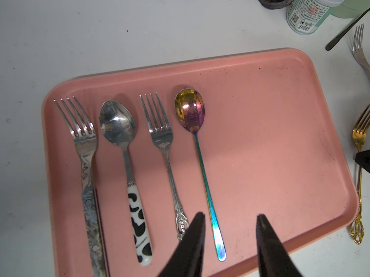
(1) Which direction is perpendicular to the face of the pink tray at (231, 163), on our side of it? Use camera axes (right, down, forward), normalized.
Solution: (-0.07, -0.14, -0.99)
